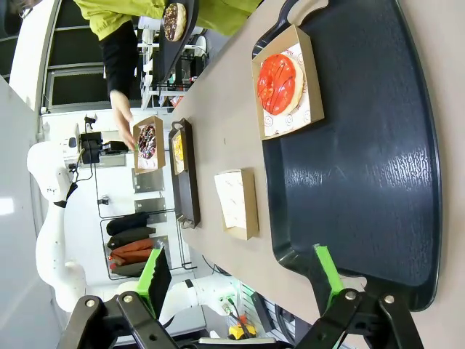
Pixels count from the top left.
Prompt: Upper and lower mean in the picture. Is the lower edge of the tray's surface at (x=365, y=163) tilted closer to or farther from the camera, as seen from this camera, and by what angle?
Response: 4° farther

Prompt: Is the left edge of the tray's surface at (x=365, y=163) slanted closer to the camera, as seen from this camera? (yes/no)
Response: no

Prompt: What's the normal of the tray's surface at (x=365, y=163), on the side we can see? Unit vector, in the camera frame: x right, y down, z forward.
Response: (-0.90, 0.08, -0.44)

